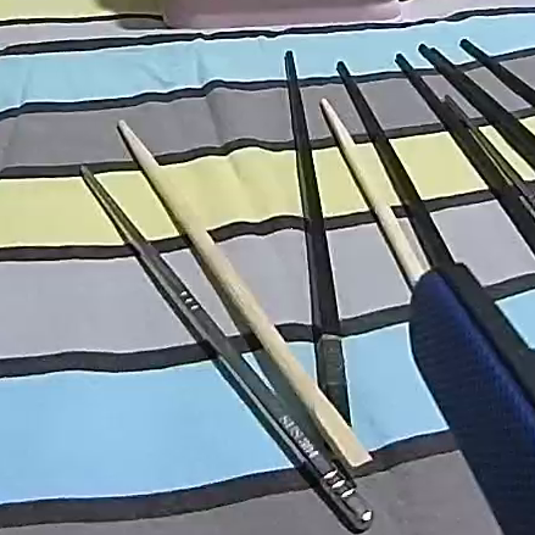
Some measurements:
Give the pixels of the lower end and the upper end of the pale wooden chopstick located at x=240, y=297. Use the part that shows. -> x=361, y=469 and x=118, y=123
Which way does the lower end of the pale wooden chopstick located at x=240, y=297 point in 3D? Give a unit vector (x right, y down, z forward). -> (0.48, 0.62, -0.62)
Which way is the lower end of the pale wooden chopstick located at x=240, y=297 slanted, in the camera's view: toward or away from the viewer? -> Toward the viewer
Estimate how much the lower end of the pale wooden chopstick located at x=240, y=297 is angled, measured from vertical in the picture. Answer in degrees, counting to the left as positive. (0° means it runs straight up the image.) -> -35
